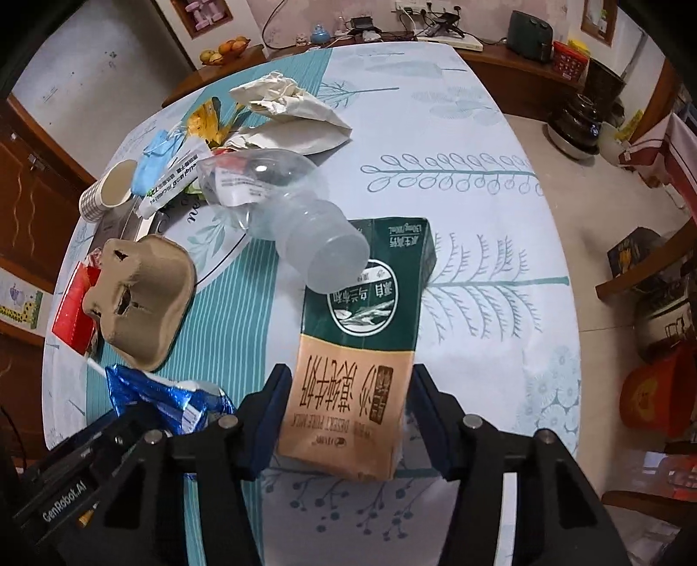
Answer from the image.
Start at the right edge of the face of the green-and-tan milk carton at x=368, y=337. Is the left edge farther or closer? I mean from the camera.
Farther
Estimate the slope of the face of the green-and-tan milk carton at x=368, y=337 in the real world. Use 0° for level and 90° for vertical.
9°
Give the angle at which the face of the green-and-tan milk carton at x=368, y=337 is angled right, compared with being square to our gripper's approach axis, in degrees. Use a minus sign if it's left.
-18
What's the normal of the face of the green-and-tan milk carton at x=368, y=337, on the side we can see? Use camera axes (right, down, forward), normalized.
x=-0.28, y=-0.24, z=-0.93
